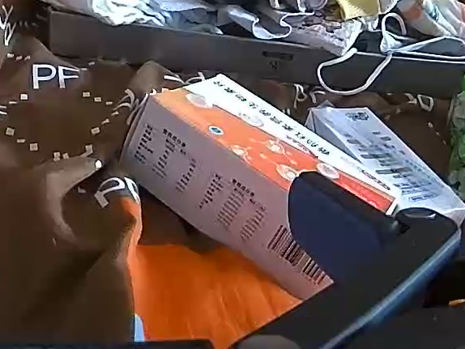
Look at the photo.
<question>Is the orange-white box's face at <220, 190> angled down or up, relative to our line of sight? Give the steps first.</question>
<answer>Normal (right, down, forward): [-0.45, 0.24, -0.86]
Result: Down.</answer>
